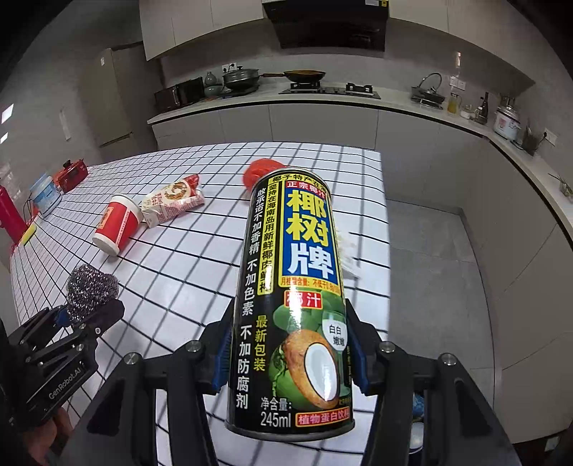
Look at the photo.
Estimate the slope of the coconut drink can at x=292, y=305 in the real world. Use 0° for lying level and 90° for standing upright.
9 degrees
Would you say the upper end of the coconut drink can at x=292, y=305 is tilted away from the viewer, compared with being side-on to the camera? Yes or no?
yes
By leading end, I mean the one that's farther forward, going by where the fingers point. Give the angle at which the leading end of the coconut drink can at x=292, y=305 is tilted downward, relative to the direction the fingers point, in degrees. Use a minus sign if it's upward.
-43
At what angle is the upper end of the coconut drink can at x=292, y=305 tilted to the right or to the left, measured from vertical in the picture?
right by 1 degree
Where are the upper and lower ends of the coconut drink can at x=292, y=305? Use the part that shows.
x=292, y=167 and x=290, y=441
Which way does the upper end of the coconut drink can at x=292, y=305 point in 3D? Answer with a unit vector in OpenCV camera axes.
x=0.02, y=-0.81, z=0.59
